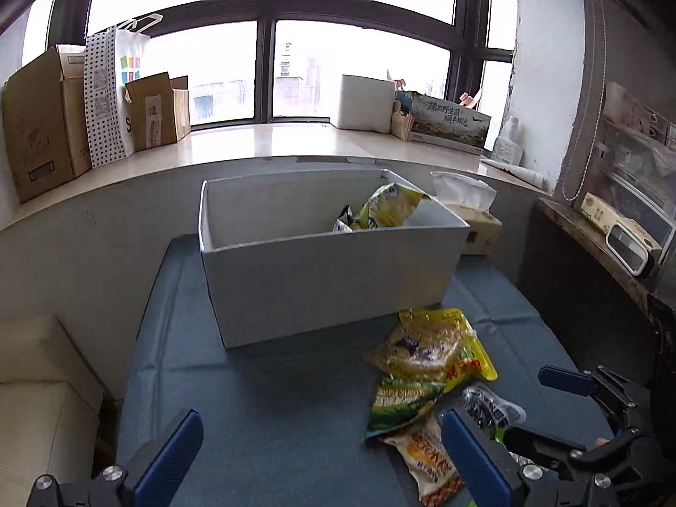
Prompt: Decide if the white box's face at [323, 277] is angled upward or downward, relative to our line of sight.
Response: Downward

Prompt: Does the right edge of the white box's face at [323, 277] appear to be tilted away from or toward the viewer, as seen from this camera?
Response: Away from the viewer

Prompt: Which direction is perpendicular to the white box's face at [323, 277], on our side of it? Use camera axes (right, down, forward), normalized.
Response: [0.37, 0.52, -0.77]

